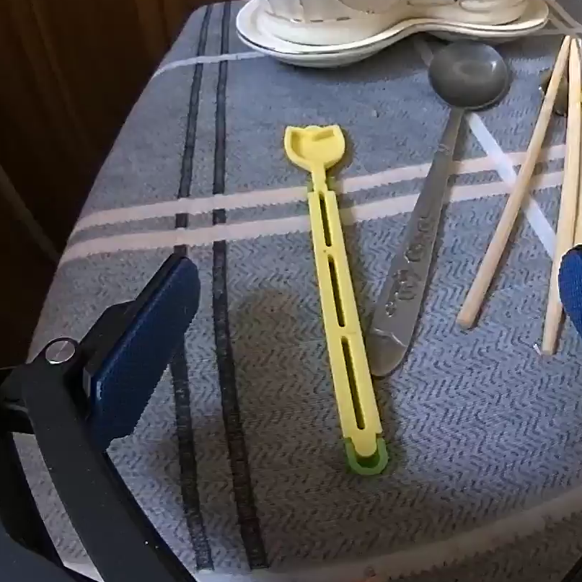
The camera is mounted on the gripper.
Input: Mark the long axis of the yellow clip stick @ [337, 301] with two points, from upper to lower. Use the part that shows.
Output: [313, 124] and [369, 475]
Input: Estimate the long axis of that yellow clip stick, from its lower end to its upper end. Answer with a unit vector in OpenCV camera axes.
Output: [-0.05, -0.85, 0.53]
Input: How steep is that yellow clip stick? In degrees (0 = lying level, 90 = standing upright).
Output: 1°
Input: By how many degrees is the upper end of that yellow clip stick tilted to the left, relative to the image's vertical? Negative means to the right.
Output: 9
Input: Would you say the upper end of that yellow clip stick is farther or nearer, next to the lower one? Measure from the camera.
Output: farther
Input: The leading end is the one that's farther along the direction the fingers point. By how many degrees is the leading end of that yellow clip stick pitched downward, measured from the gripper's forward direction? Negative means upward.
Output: -23
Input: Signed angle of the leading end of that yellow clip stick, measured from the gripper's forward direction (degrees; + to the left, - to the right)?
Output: 11
